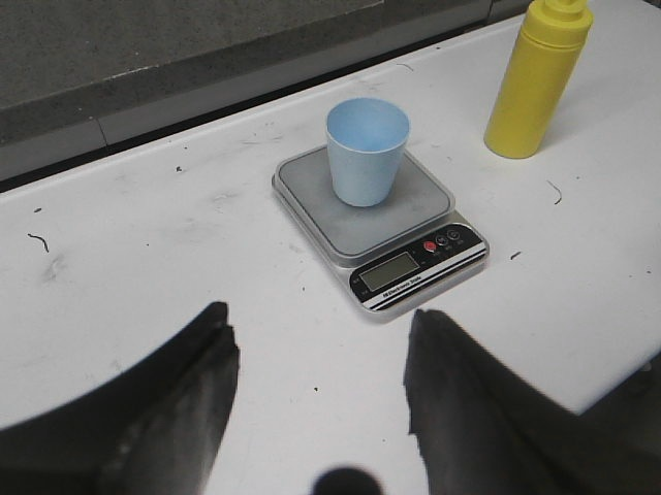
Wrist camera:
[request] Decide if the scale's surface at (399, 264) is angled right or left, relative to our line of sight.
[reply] right
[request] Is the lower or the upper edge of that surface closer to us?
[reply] lower
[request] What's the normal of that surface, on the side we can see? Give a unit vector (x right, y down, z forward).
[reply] x=0.09, y=-0.54, z=-0.84
